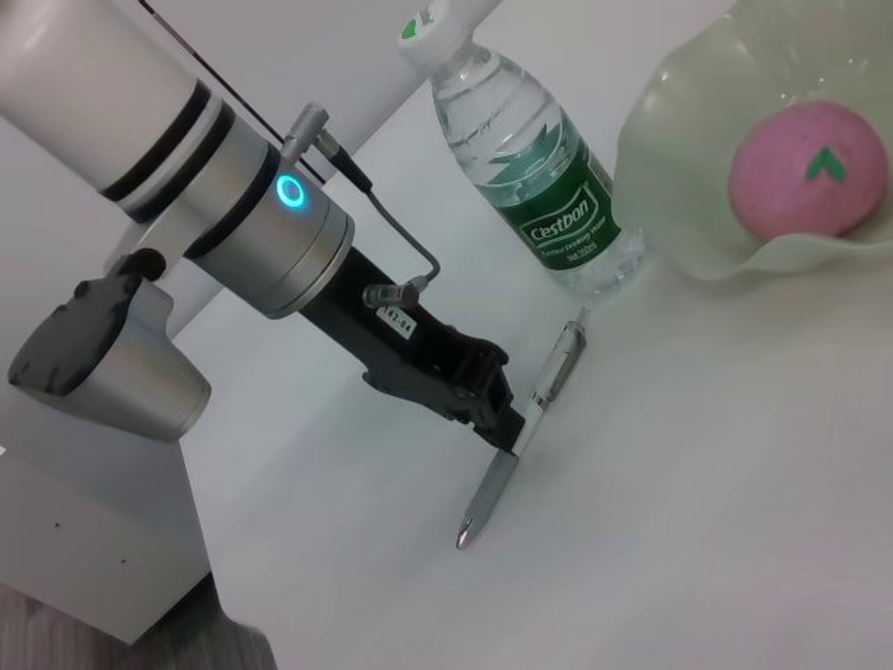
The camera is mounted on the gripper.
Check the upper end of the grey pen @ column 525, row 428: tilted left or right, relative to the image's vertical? Right.
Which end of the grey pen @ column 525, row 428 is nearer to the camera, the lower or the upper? Lower.
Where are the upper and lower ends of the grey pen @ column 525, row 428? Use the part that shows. column 590, row 311 and column 458, row 549
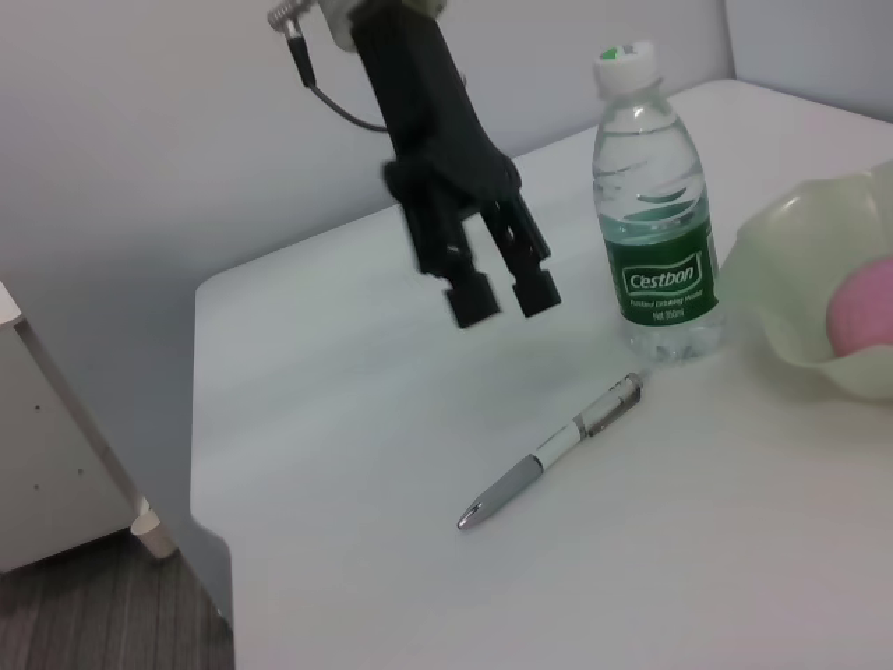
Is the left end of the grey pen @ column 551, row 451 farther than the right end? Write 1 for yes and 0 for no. 0
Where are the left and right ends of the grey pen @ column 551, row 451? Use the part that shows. column 458, row 526 and column 645, row 376
